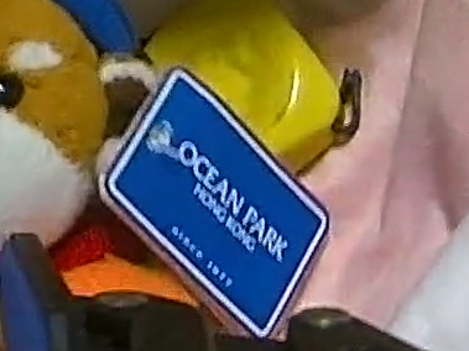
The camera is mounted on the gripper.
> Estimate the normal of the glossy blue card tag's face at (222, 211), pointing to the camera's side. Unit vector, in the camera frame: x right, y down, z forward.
(0.66, -0.13, -0.74)
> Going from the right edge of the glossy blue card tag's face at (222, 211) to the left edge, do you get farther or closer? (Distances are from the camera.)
Closer.
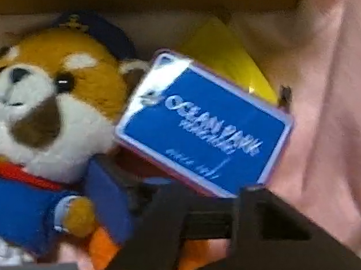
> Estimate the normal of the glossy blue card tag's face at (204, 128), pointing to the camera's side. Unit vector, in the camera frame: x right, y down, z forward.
(0.05, -0.22, -0.97)
